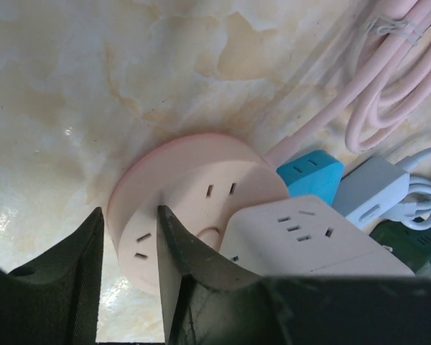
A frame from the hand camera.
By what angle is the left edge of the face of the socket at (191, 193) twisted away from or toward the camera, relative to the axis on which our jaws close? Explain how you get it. Normal (right, down, forward): [0.44, 0.55, -0.71]
Line between the fingertips: [0.97, 0.00, 0.26]
Result: toward by 14 degrees
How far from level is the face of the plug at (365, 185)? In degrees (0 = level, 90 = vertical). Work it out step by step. Normal (right, down, forward): [-0.36, -0.53, -0.77]
Up: [0.53, 0.59, -0.61]
Result: 88 degrees
